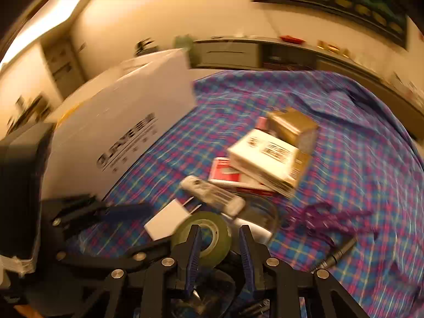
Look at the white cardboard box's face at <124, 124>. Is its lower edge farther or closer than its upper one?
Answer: Farther
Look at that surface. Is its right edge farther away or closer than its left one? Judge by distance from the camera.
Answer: Farther away
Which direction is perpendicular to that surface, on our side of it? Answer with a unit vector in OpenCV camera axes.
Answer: (0.85, 0.33, -0.42)
